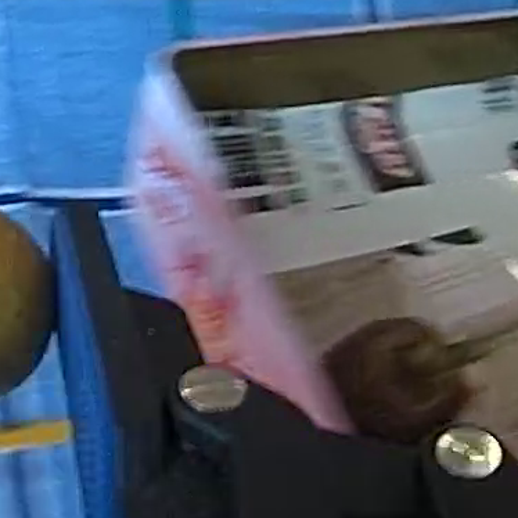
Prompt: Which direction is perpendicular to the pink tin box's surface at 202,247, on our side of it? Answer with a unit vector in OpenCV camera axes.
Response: [-0.89, 0.13, -0.44]

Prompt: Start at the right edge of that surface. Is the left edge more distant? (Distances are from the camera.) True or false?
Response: true

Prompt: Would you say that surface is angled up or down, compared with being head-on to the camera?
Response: down

